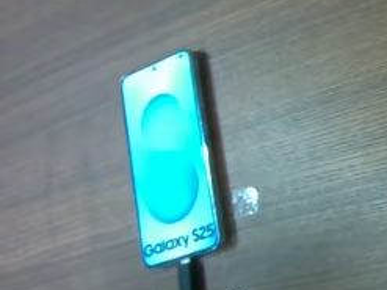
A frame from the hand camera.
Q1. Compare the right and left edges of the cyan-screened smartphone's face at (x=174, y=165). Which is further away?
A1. left

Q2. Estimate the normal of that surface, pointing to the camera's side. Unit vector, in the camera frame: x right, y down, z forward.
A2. (-0.74, -0.11, -0.67)

